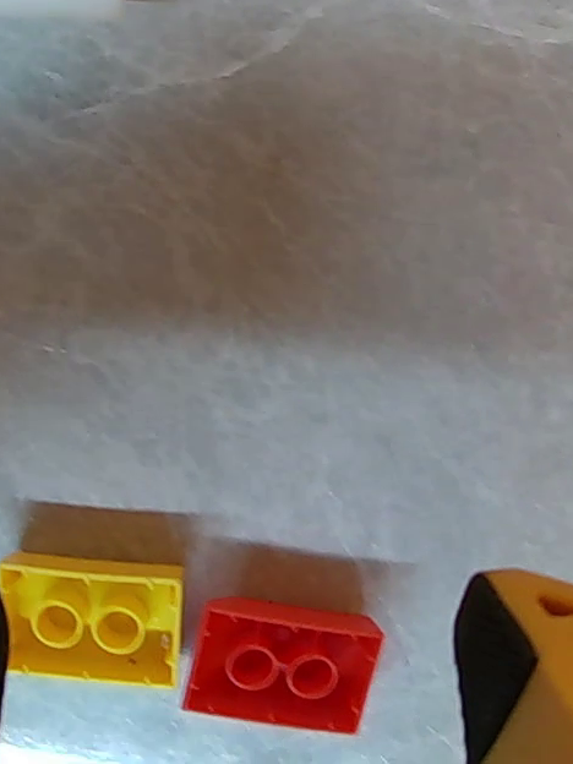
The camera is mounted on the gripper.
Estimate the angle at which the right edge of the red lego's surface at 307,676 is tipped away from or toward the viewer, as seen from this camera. 6 degrees away
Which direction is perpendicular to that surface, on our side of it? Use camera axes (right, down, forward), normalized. [0.08, -0.06, -1.00]
